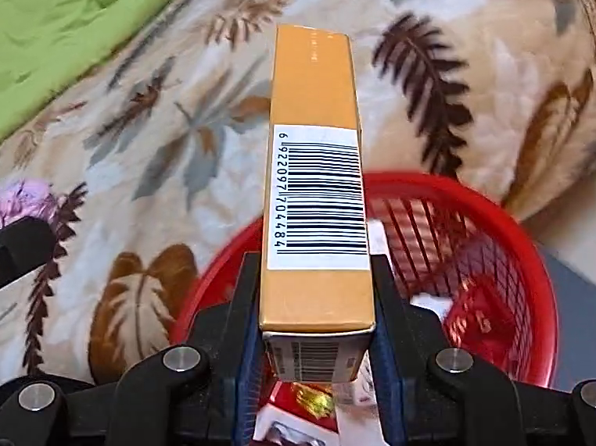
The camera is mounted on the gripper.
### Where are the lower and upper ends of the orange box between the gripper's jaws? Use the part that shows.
(320, 382) and (310, 24)

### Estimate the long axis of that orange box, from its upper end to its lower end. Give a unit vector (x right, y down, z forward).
(0.00, 0.86, -0.50)

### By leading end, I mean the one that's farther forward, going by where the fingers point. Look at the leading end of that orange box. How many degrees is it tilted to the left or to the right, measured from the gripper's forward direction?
Left by 1°.

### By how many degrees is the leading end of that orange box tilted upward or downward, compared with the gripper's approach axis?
Up by 35°.

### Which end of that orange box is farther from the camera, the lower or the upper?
Upper.

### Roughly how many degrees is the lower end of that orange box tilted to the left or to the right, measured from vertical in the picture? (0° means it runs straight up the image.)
Right by 2°.

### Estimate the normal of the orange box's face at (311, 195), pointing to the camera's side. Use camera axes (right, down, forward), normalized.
(0.06, -0.51, -0.86)

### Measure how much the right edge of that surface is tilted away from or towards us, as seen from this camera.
Away by 6°.

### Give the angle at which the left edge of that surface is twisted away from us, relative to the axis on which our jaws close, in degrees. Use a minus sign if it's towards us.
-4

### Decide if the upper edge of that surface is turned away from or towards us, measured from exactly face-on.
Away.

